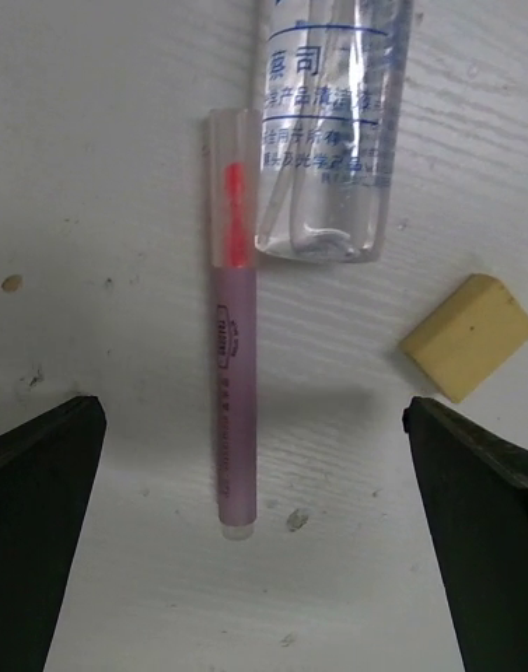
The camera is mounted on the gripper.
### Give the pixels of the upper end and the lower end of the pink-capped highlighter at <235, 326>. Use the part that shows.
<231, 109> and <240, 538>

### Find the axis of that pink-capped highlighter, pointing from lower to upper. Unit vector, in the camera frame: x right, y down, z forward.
[0.00, -0.96, -0.29]

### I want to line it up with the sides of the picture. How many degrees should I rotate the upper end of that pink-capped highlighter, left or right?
turn it 1 deg right

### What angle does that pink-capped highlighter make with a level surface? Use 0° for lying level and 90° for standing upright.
3 deg

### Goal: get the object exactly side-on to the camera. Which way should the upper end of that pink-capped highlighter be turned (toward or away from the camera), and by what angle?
turn it 19 deg away from the camera

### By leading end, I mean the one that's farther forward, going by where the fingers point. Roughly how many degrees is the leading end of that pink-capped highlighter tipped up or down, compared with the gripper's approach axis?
57 deg up

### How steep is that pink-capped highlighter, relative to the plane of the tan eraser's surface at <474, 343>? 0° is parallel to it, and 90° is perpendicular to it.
3 deg

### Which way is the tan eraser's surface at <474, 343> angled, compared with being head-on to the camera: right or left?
right

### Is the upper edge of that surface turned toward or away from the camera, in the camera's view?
toward

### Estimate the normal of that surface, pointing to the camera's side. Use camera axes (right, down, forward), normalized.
[0.12, 0.24, -0.96]

